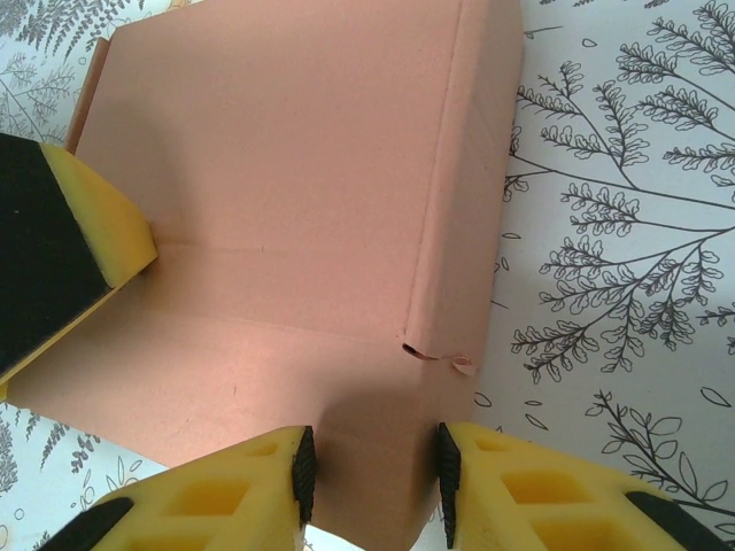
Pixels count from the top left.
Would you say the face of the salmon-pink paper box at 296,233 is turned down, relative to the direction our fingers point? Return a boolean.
false
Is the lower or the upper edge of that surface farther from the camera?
the upper edge
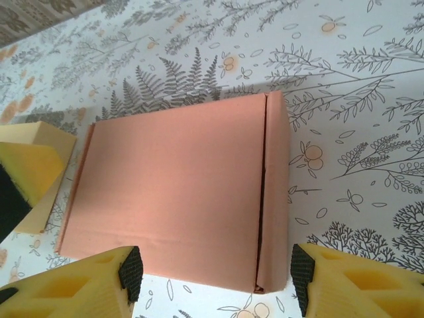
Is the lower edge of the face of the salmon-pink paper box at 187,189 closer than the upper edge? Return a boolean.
true
